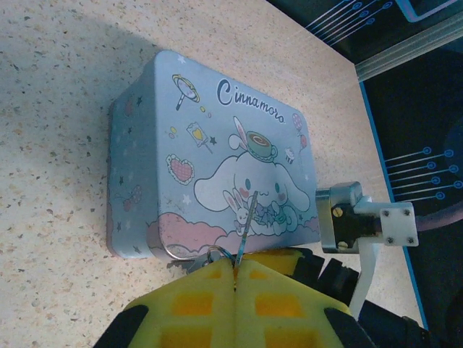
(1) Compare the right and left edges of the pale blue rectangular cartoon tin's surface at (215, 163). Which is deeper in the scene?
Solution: the right edge
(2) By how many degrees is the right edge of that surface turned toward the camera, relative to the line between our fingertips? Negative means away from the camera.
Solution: -45
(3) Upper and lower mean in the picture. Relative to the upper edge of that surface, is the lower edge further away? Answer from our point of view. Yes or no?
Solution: no
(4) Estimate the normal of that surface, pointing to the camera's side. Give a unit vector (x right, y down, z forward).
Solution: x=0.70, y=-0.21, z=-0.69
